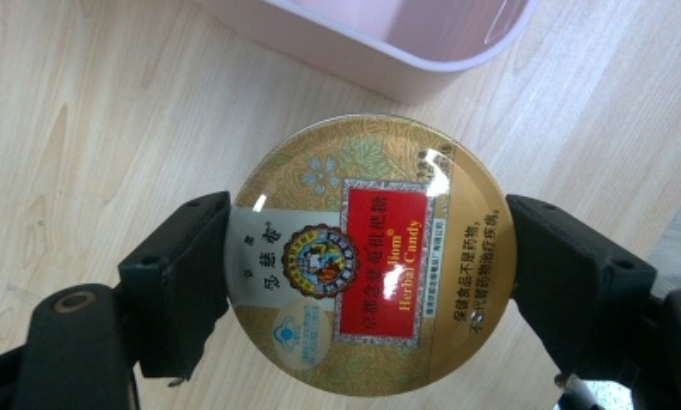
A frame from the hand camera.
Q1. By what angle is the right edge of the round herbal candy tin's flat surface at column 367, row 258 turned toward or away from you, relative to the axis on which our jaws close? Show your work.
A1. Normal (right, down, forward): x=-0.02, y=0.15, z=-0.99
Line between the fingertips: x=1.00, y=0.00, z=0.03
Result: 3° toward

